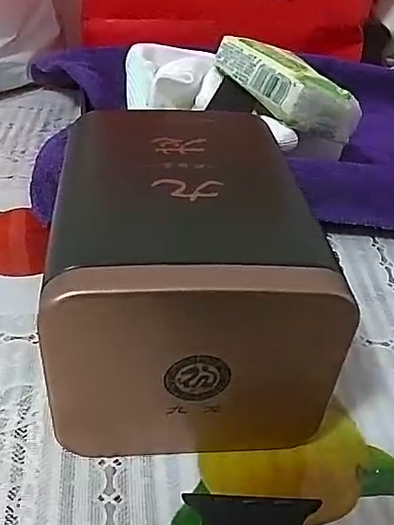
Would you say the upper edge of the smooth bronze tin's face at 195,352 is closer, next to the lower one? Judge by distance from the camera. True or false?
true

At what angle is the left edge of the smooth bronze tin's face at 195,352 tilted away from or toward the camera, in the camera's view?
toward by 10°

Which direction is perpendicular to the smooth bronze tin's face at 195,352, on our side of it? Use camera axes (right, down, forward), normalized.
x=0.12, y=0.54, z=-0.83

